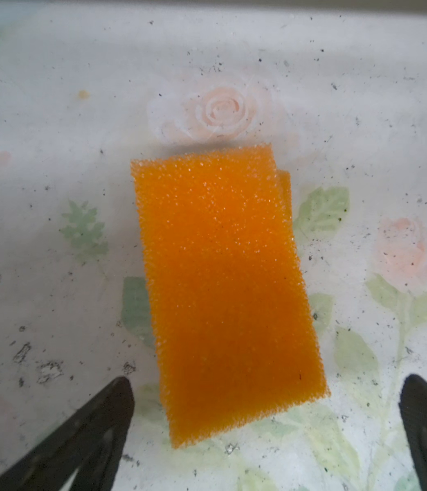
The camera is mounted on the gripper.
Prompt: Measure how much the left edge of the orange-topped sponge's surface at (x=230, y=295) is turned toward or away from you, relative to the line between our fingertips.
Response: 9° toward

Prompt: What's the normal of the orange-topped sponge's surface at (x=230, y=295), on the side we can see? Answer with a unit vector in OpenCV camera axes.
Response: [-0.03, -0.20, -0.98]

